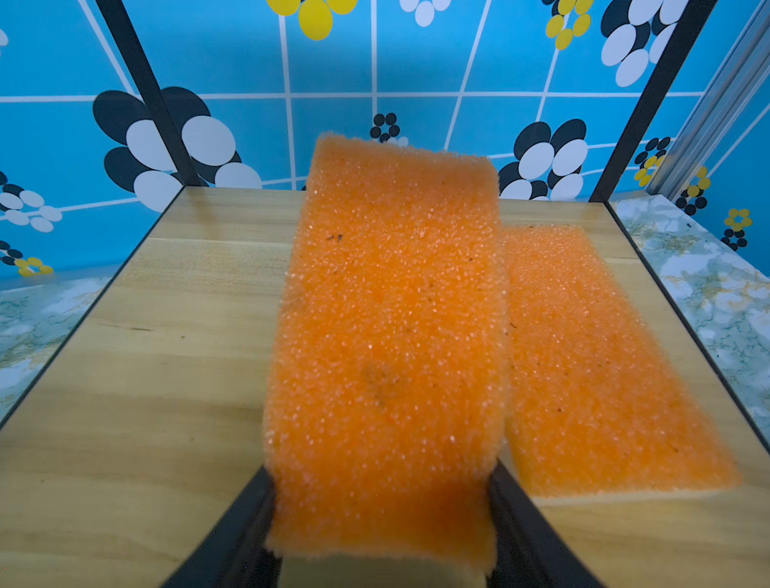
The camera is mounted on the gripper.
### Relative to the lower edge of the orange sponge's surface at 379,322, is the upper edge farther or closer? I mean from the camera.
farther

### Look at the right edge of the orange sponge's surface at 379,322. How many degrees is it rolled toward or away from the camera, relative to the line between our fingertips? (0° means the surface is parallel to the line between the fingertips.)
2 deg away

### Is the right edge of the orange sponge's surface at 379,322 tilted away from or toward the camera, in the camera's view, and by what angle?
3 deg away

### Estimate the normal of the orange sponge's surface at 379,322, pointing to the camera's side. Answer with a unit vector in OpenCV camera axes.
x=0.06, y=-0.42, z=-0.91

